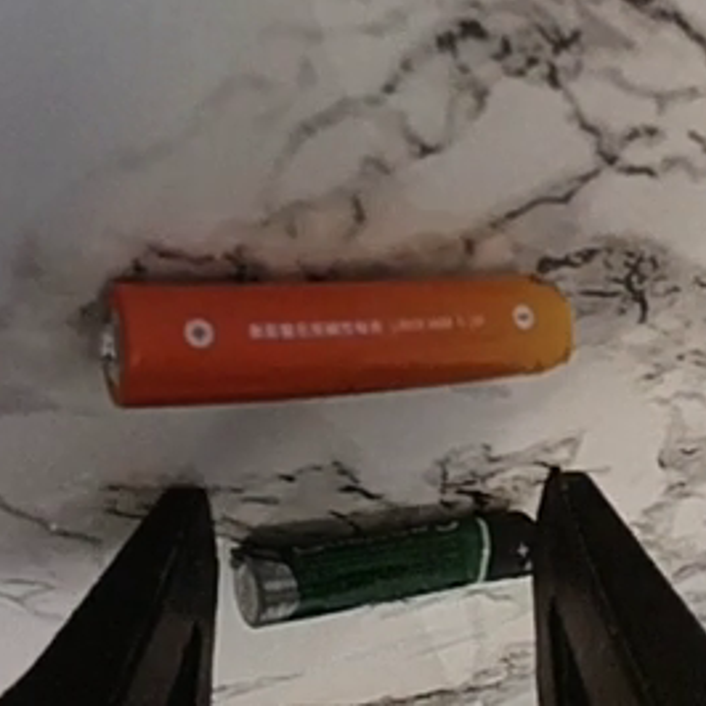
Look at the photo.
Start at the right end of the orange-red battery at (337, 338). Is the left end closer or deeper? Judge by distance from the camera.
closer
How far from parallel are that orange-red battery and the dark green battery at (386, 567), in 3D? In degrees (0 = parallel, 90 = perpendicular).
2°
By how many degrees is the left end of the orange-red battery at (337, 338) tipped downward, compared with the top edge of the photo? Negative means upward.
4
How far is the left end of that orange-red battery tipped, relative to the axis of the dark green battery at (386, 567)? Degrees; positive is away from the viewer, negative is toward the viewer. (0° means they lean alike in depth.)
1
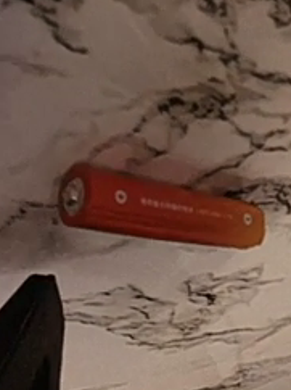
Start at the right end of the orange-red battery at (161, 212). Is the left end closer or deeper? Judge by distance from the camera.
closer
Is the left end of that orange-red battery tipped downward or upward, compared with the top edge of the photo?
upward
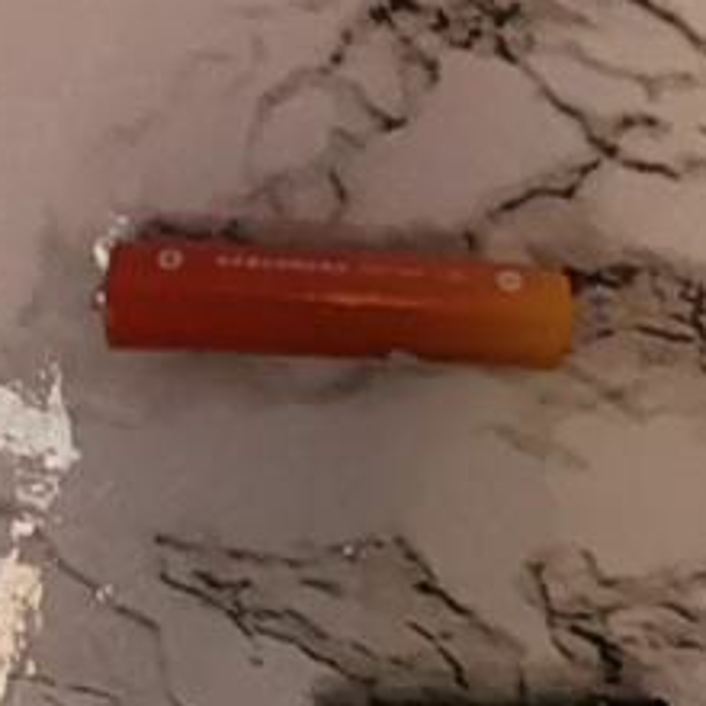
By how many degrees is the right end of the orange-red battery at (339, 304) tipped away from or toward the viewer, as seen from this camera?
3° away from the viewer
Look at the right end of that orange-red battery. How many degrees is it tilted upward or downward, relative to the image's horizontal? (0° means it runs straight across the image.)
2° downward
